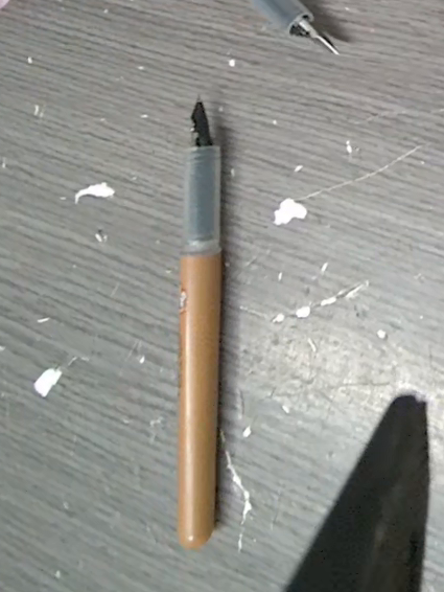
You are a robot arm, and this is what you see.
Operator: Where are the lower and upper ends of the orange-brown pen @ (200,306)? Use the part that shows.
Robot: (196,547) and (203,101)
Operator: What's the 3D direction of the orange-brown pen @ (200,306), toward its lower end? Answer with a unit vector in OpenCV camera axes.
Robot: x=0.05, y=0.98, z=0.21
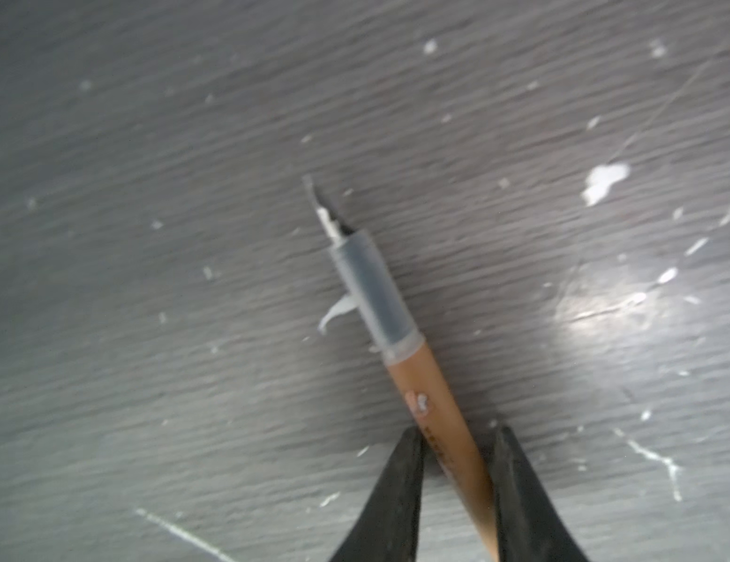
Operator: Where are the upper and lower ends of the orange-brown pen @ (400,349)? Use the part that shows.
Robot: (308,175) and (508,549)
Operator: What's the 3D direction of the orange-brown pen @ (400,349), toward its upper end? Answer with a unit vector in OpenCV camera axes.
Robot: x=-0.48, y=-0.88, z=-0.01
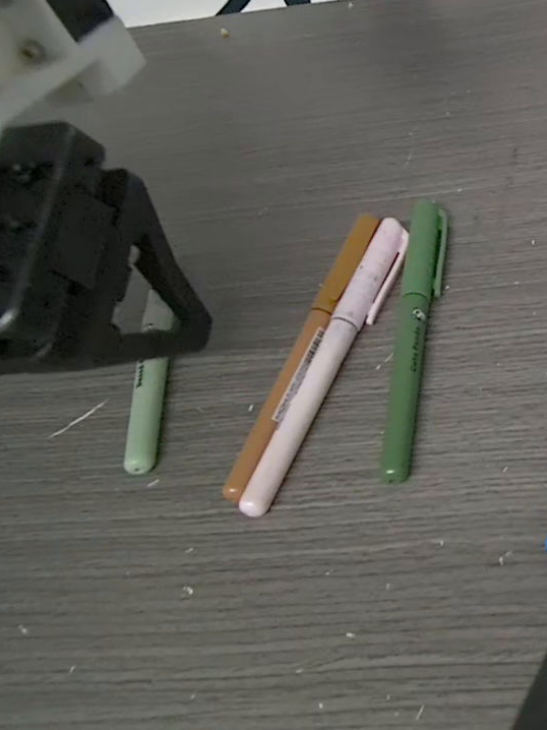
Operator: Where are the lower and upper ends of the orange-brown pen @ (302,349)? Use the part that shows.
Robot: (226,499) and (370,214)
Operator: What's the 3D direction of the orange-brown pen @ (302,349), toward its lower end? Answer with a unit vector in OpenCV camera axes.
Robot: x=-0.39, y=0.84, z=-0.37
